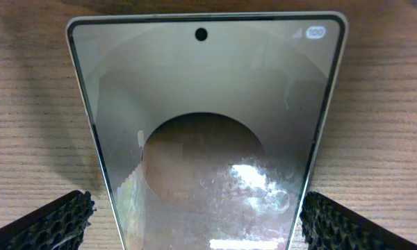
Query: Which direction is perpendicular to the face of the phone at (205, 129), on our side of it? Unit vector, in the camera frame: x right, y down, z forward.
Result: x=0.03, y=0.44, z=-0.90
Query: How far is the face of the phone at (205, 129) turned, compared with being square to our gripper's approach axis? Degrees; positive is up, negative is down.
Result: 0
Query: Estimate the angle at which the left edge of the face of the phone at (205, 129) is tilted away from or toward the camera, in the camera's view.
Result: toward by 1 degree
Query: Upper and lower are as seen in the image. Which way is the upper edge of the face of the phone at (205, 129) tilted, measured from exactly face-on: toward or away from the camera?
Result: toward
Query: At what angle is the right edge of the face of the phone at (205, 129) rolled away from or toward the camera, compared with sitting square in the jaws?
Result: toward by 1 degree
